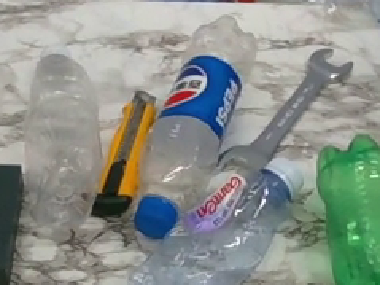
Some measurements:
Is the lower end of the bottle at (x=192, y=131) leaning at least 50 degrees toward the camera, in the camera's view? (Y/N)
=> N
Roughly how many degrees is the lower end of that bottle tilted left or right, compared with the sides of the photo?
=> left by 23 degrees
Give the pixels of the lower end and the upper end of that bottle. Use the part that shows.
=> (x=148, y=237) and (x=239, y=19)
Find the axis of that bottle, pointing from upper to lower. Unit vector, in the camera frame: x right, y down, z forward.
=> x=-0.31, y=0.74, z=-0.60
